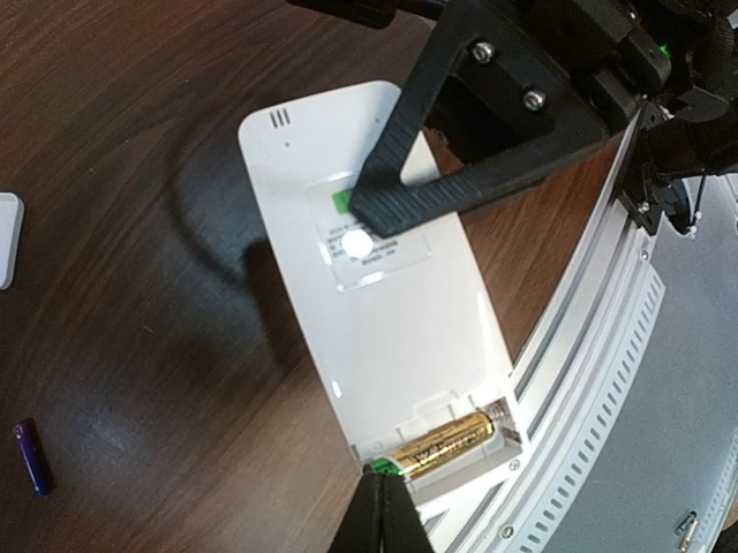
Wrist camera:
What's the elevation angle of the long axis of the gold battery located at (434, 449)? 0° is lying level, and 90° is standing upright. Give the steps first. Ends: left (375, 475); right (491, 420)
Axis, right to left (right, down, forward): x=-0.91, y=0.26, z=-0.33
Up: x=0.30, y=-0.14, z=-0.94
Result: 0°
